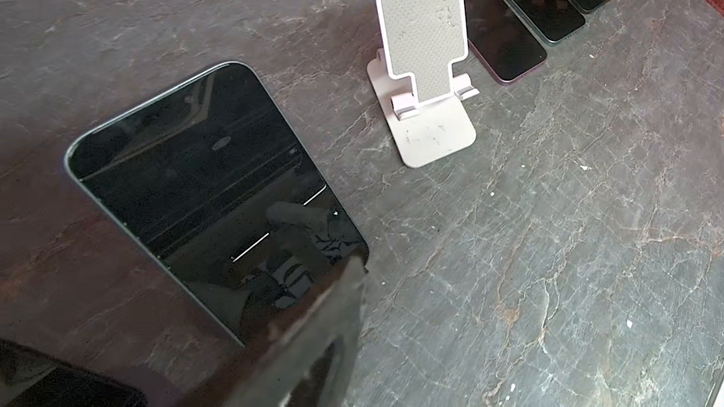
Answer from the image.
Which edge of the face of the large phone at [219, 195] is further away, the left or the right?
Right
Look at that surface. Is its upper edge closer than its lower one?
Yes
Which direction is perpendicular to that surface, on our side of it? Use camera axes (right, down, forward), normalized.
x=0.51, y=0.24, z=-0.82
